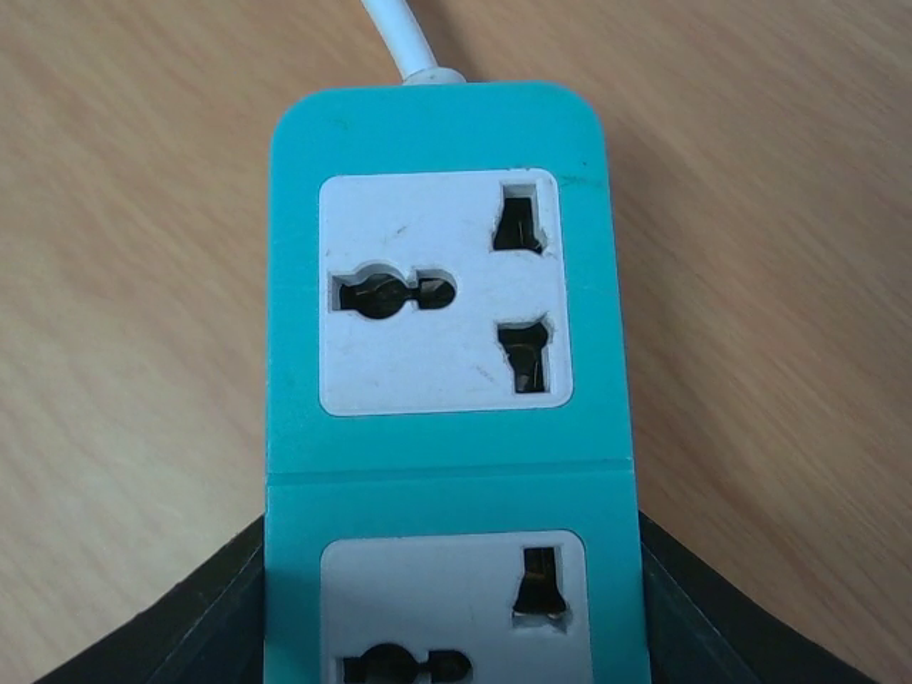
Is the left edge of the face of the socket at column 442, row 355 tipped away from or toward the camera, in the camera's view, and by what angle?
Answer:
2° away from the camera.
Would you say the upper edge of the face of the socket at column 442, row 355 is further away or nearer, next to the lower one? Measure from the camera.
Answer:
Further away.
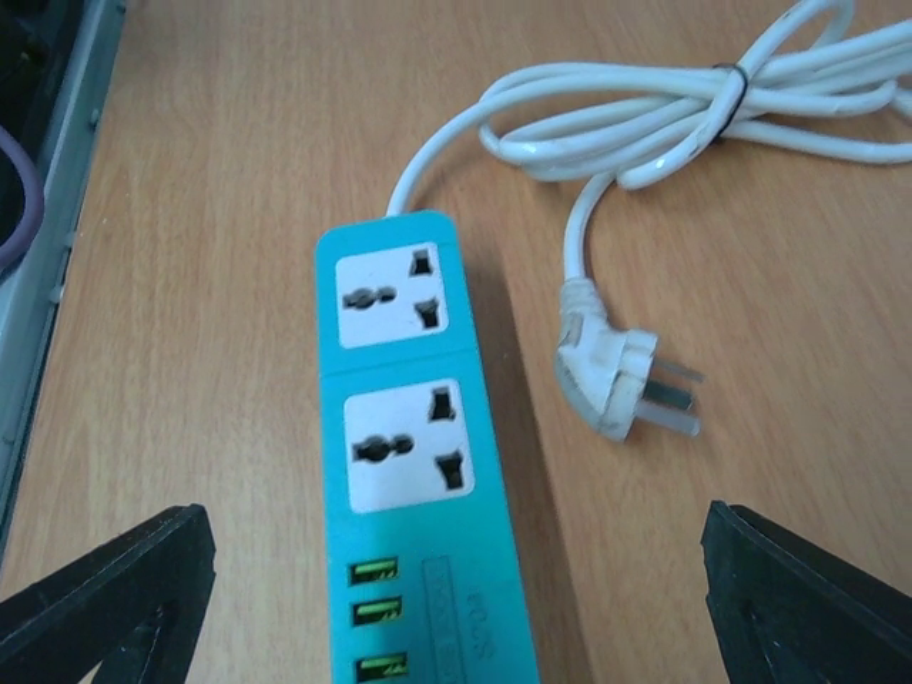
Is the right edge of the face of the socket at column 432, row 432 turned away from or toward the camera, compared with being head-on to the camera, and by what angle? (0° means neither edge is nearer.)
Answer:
7° toward the camera.
